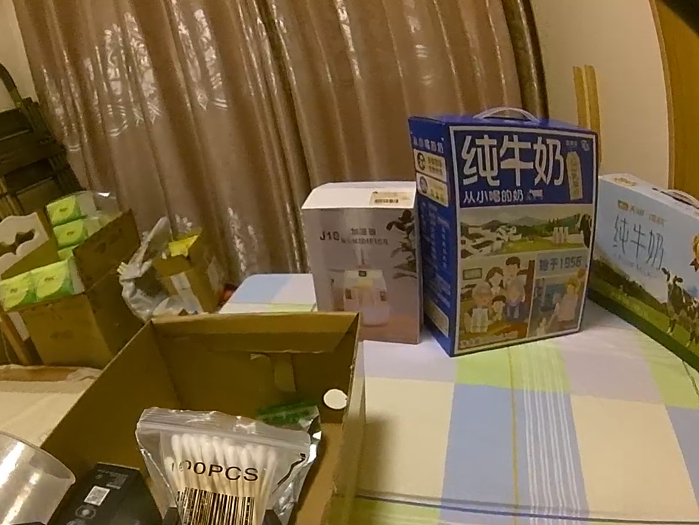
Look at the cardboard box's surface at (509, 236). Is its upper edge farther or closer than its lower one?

Closer

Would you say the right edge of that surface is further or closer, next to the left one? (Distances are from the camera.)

Further

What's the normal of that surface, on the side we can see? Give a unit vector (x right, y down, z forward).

x=0.26, y=0.33, z=-0.90

